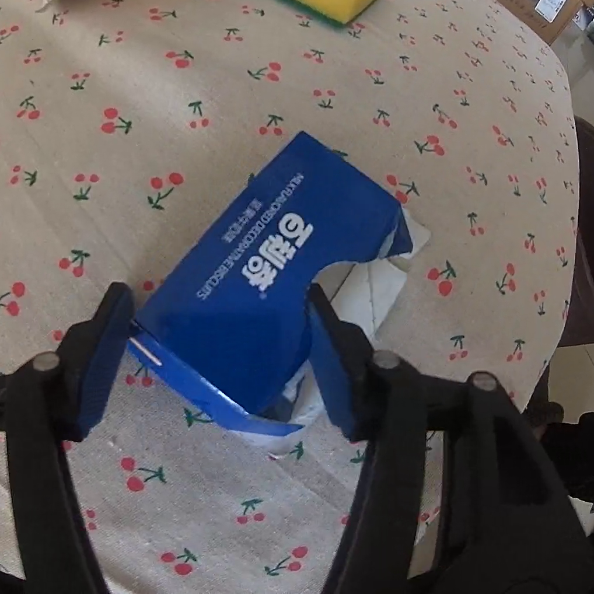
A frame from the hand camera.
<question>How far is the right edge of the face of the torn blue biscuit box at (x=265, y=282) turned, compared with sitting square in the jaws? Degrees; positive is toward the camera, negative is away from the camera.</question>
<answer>-2</answer>
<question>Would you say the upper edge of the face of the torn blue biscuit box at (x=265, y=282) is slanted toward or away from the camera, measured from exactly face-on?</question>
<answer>Away.</answer>
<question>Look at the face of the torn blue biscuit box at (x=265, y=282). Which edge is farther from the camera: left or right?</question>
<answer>Right.</answer>
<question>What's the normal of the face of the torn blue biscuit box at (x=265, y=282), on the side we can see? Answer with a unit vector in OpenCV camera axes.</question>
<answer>(0.27, -0.14, -0.95)</answer>
